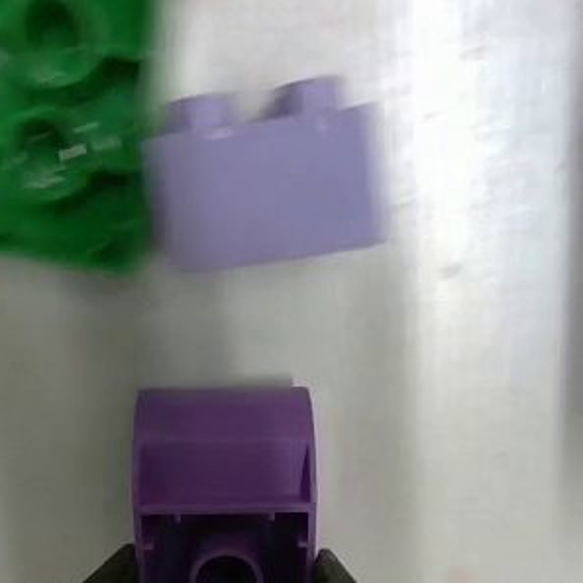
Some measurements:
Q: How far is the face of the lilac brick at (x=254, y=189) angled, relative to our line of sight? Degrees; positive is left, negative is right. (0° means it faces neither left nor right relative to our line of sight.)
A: -4
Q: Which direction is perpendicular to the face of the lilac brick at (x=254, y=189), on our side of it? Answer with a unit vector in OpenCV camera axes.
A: x=0.12, y=0.10, z=-0.99
